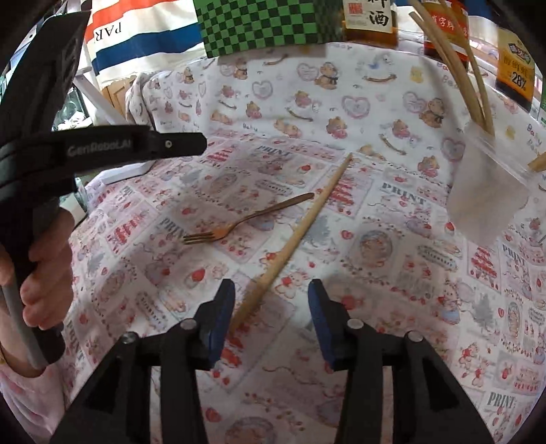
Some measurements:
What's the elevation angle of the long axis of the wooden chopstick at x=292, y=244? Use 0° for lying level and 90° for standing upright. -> 0 degrees
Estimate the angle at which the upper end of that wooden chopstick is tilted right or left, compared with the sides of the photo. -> Right by 34 degrees
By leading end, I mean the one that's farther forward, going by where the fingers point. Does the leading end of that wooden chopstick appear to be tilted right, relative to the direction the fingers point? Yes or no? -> Yes
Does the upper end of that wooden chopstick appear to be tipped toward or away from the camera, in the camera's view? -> Away from the camera
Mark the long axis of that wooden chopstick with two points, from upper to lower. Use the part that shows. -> x=350, y=154 and x=229, y=331
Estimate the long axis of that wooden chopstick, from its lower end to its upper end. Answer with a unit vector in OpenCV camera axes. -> (0.53, -0.65, 0.54)
